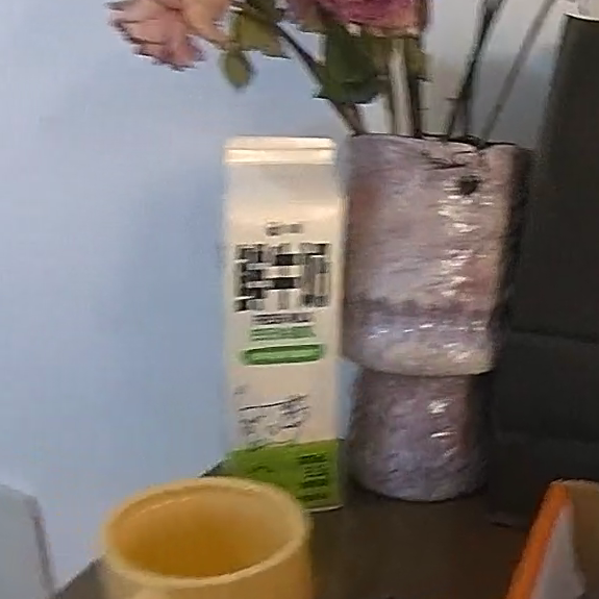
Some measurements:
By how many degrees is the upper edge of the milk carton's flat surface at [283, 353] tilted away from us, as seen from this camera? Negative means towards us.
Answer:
-15
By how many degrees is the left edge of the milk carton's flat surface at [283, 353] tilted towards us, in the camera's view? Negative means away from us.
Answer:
10
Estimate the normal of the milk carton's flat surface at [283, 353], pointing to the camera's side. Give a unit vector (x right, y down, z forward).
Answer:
(0.18, 0.19, -0.97)
